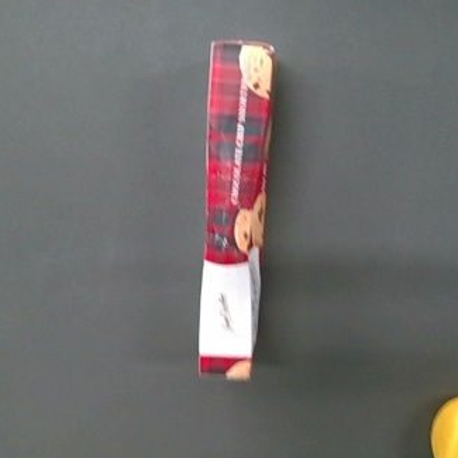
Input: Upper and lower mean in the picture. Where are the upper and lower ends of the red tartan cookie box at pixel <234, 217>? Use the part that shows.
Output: <243, 41> and <226, 378>
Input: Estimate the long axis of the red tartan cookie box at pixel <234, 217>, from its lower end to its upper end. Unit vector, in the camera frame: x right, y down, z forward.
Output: [0.05, -0.98, -0.17]
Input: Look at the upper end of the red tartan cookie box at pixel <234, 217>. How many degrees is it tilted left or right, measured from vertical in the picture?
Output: right by 3 degrees
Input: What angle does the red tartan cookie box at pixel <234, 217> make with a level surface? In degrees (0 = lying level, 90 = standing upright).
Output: 1 degree
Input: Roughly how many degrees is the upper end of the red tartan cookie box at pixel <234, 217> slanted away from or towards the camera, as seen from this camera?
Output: towards the camera by 10 degrees
